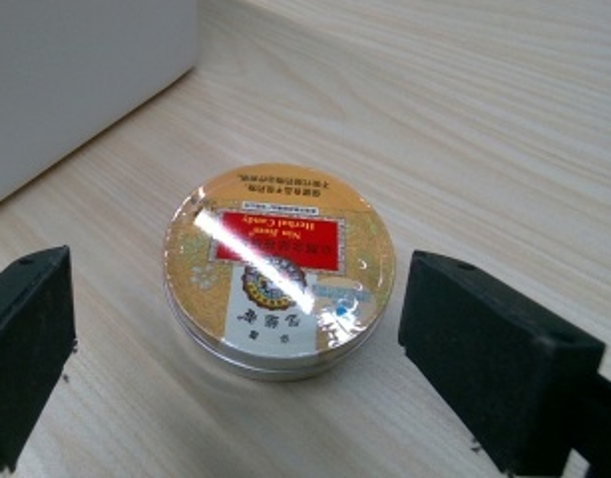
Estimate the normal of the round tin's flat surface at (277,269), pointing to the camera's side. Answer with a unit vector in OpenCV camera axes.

x=0.14, y=-0.55, z=-0.82

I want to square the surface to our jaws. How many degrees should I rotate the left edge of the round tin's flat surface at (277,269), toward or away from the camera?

Turn it 4° toward the camera

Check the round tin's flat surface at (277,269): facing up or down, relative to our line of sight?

Up

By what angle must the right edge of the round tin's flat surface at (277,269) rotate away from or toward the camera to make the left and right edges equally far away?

Turn it 6° toward the camera

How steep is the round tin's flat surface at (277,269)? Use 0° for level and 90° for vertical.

0°

